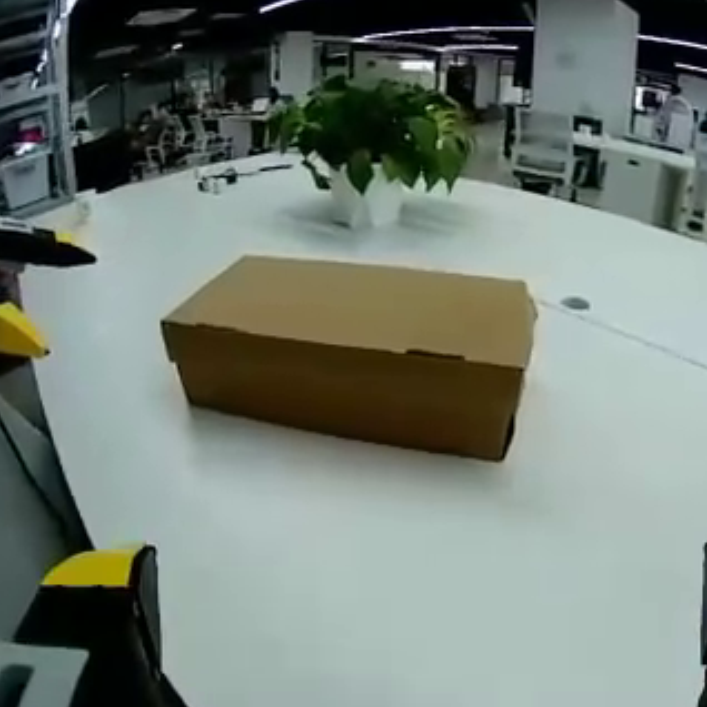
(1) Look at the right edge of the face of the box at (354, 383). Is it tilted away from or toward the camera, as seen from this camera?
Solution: toward the camera
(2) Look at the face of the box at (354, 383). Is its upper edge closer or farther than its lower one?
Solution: closer
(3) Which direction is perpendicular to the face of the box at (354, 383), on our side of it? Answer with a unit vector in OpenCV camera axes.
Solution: [-0.31, 0.54, -0.78]
